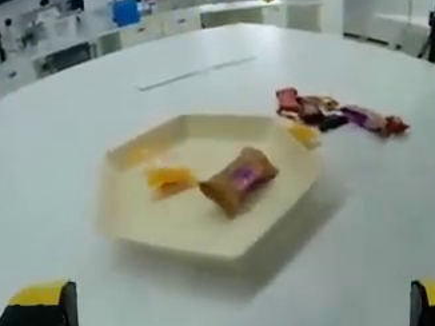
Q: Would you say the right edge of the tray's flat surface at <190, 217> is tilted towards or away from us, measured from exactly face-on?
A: towards
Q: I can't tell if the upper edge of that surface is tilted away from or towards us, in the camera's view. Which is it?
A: away
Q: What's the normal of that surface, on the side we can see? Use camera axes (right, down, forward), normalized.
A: (-0.11, -0.81, -0.58)
